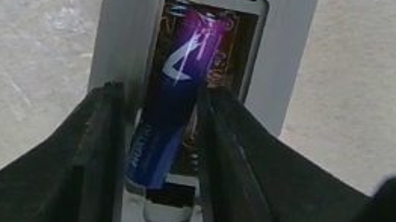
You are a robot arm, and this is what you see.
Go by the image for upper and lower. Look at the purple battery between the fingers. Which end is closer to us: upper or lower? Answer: the upper end
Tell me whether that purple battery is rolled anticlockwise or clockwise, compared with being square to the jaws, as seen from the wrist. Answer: clockwise
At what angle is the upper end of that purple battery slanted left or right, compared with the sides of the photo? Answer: right by 21°
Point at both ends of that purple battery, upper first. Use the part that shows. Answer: <207, 12> and <140, 185>
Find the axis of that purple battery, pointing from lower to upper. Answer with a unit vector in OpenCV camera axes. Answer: [0.36, -0.89, -0.27]
